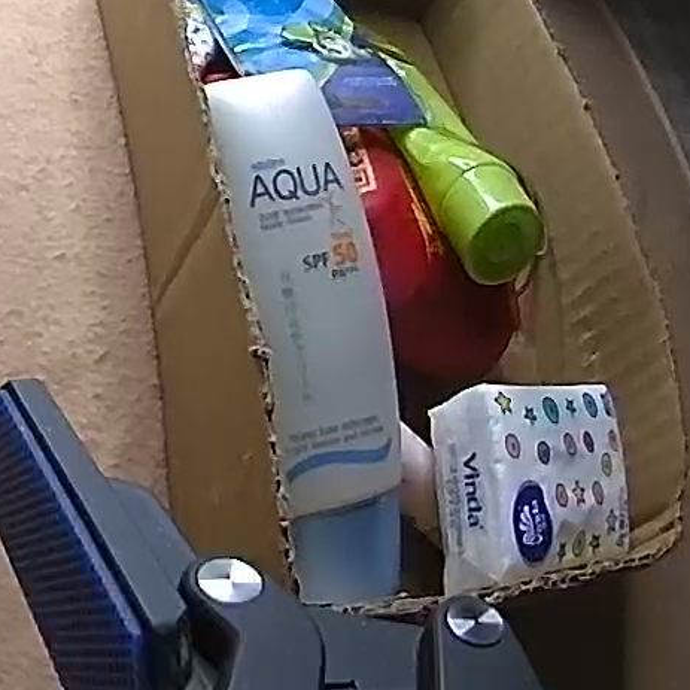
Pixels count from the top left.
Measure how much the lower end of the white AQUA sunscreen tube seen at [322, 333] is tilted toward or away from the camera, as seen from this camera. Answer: 2 degrees toward the camera
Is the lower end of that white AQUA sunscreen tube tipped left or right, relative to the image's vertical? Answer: right
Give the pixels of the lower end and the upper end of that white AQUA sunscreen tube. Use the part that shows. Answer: [352, 606] and [258, 66]
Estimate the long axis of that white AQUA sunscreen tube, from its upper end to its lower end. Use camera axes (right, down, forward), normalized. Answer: x=0.22, y=0.98, z=-0.01
